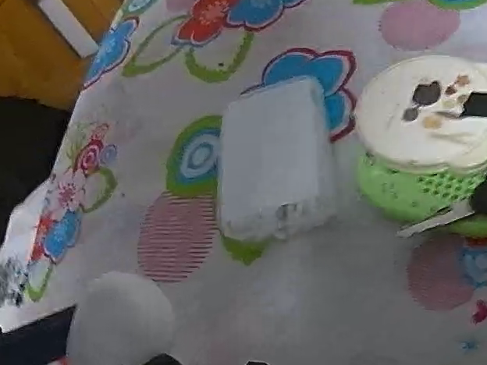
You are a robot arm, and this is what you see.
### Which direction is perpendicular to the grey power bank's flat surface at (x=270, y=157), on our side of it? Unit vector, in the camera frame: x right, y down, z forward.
[-0.43, -0.50, -0.75]

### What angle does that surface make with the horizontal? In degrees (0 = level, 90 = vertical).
1°

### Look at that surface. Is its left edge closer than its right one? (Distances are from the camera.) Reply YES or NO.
NO

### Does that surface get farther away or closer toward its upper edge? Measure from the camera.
farther away

